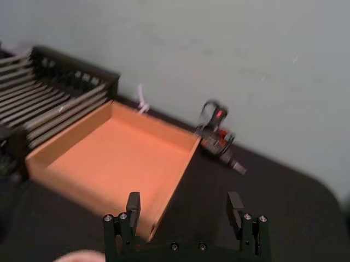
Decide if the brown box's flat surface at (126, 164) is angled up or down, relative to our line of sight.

up

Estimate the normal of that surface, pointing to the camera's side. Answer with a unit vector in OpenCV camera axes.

(0.21, -0.79, -0.58)

